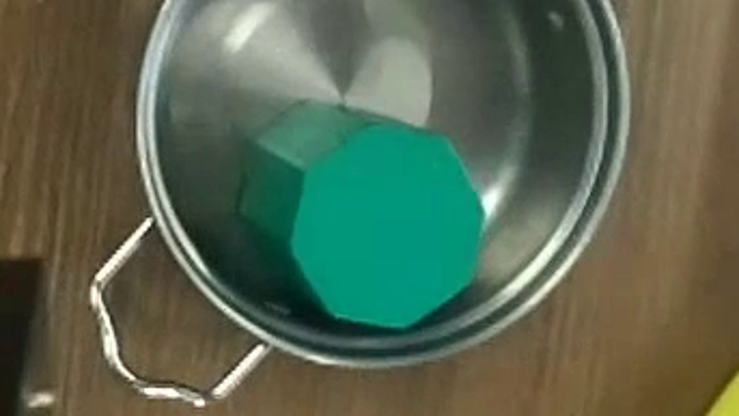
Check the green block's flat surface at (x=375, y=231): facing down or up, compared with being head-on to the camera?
down

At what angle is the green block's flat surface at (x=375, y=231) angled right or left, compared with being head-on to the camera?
right by 20°

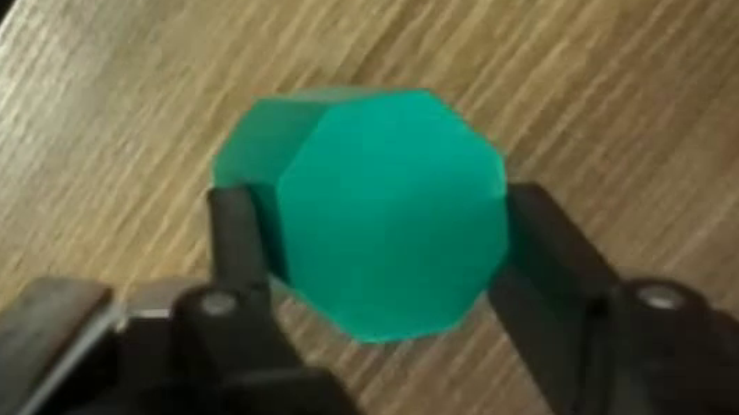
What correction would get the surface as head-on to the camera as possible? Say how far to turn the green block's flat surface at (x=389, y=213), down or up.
turn it up by 2°

